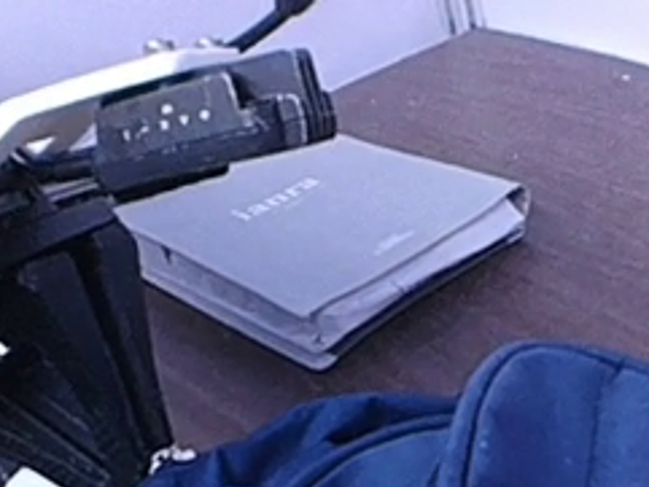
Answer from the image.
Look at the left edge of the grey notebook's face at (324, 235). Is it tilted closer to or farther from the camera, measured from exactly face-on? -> farther
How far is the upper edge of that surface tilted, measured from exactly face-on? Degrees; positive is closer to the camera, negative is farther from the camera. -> -60
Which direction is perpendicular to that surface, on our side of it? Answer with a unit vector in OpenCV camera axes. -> [-0.21, -0.84, -0.49]
